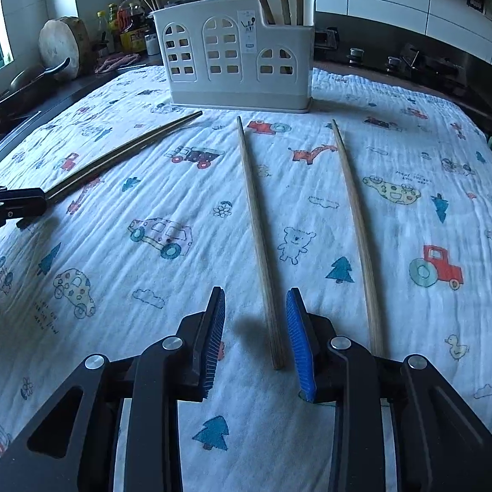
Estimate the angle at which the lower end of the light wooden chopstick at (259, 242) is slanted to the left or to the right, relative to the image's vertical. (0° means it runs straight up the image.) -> 9° right.
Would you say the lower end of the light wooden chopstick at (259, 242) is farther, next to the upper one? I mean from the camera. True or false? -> False.
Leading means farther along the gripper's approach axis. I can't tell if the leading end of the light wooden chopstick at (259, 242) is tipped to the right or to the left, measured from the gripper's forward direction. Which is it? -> Left.
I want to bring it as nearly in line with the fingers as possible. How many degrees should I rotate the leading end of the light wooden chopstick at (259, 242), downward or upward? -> Turn it 36° down.
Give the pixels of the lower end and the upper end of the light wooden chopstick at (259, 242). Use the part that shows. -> (280, 369) and (238, 116)
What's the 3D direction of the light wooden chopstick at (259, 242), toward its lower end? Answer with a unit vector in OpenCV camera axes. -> x=0.10, y=0.81, z=-0.58
